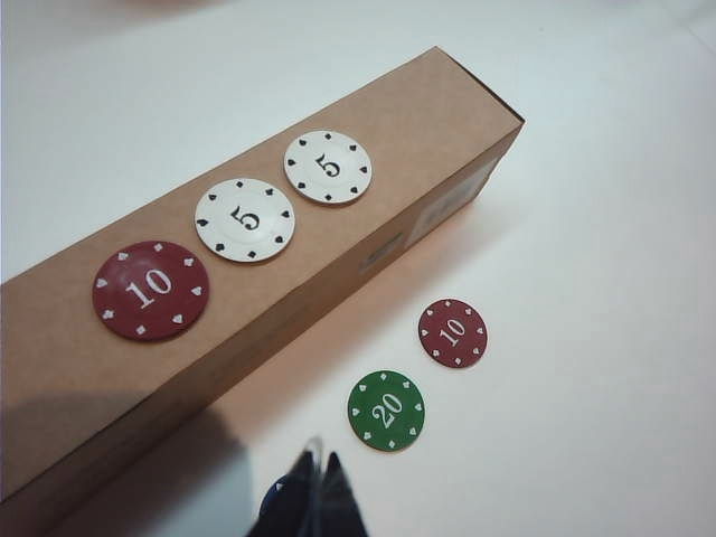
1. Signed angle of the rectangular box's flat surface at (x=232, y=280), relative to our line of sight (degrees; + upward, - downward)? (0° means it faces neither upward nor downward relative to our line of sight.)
21
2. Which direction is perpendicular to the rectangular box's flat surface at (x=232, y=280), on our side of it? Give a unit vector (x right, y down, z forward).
x=0.23, y=-0.37, z=-0.90
